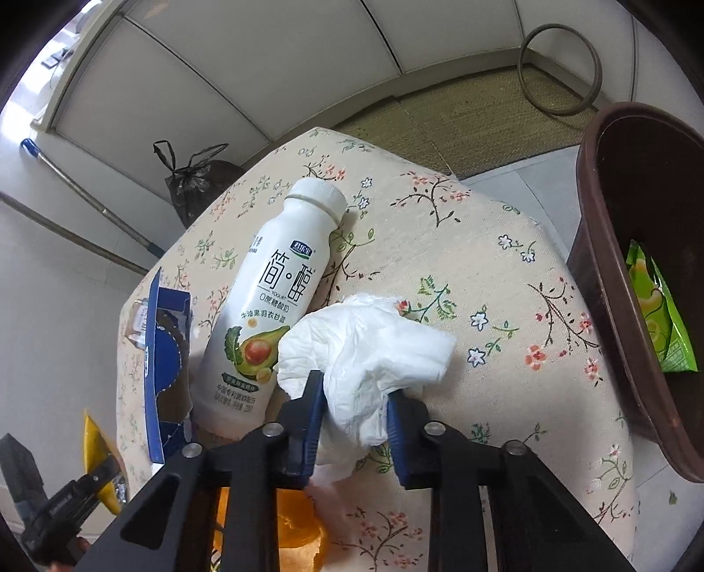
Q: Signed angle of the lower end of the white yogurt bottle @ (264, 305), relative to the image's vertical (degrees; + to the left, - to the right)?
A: 23
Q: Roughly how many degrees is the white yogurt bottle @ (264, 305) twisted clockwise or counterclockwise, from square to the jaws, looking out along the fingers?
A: CW by 23°.
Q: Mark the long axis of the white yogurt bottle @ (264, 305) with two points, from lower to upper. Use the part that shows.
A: (216, 435) and (325, 181)
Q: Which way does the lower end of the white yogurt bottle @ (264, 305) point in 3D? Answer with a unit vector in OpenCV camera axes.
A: [-0.36, 0.90, -0.25]
